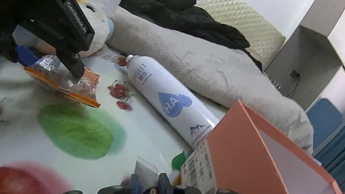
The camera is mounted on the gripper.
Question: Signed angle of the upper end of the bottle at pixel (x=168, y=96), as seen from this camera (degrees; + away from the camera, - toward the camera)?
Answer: 24

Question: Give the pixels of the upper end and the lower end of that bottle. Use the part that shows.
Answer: (x=128, y=56) and (x=207, y=137)

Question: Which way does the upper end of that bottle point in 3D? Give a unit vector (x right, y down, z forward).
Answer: [-0.65, -0.67, 0.37]

